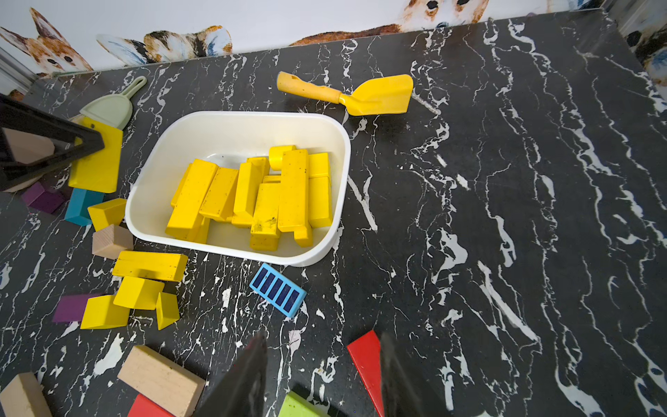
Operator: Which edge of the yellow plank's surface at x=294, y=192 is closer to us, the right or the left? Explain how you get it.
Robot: Normal (right, down, forward): x=-0.14, y=-0.42, z=-0.90
Result: The right edge
